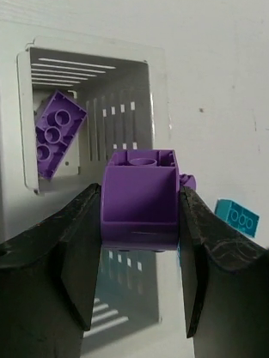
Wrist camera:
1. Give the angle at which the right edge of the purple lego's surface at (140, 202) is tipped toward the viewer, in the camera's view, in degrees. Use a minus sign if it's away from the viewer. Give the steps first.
Normal (right, down, forward): (-0.04, -0.14, -0.99)
Result: 1
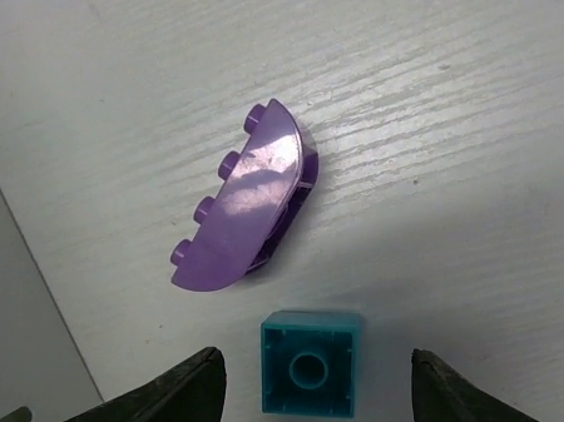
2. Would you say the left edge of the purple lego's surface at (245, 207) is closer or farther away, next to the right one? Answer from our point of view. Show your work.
Normal (right, down, forward): (-0.20, 0.03, -0.98)
Result: Farther away.
